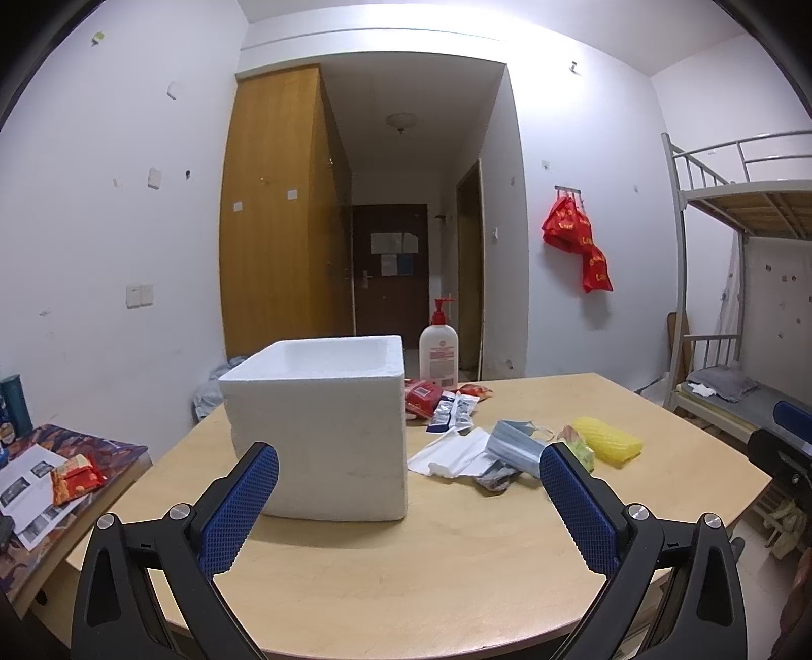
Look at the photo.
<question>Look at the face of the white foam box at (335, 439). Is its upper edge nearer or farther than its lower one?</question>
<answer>nearer</answer>
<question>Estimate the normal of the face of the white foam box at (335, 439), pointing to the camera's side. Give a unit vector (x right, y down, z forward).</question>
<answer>[0.05, 0.16, -0.99]</answer>
